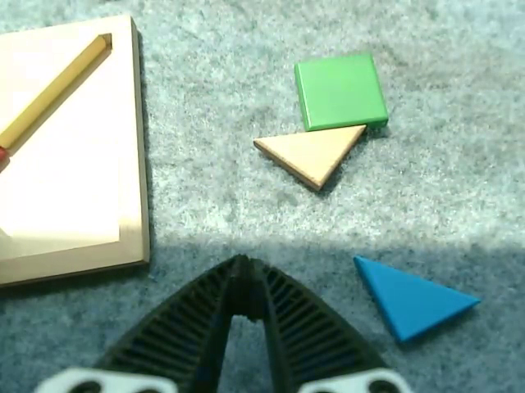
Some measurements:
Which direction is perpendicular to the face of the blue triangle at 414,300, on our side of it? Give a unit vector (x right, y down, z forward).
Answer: [-0.04, -0.31, -0.95]
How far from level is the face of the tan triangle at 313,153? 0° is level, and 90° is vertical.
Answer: 1 degree
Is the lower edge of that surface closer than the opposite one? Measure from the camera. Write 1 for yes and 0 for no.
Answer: 1
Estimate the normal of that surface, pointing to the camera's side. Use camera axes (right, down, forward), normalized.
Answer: [-0.04, -0.30, -0.95]
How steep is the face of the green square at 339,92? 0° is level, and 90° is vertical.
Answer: 0 degrees
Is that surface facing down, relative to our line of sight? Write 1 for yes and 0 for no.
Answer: 0
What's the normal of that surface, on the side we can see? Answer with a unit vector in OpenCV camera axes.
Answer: [-0.06, -0.29, -0.95]
